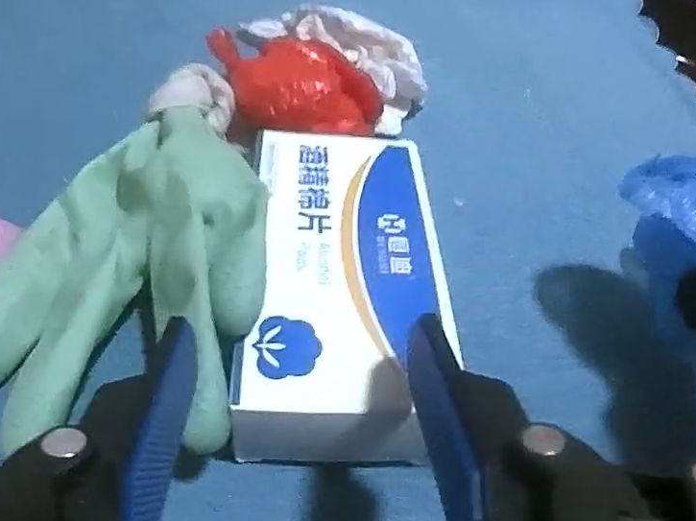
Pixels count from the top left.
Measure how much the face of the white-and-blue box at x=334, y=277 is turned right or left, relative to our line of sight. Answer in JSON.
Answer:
{"direction": "right", "degrees": 7}
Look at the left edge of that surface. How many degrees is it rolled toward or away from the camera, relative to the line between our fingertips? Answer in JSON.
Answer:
{"direction": "toward", "degrees": 2}
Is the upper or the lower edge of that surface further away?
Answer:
Upper.
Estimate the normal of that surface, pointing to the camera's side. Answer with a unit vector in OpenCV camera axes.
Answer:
x=0.11, y=-0.64, z=-0.76
